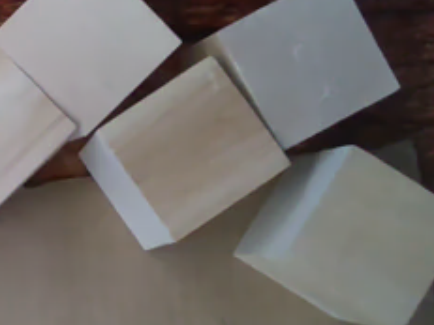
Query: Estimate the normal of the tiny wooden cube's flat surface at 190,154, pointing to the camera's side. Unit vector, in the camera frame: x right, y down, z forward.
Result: [0.27, -0.12, -0.95]
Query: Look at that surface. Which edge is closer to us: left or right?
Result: Left
